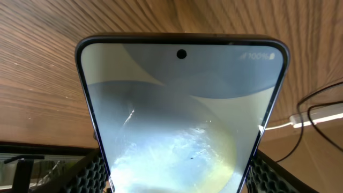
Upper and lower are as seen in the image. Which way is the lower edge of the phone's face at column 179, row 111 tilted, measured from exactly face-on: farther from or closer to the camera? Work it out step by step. Normal (right, down, forward): x=-0.02, y=0.48, z=-0.88
Result: Farther.
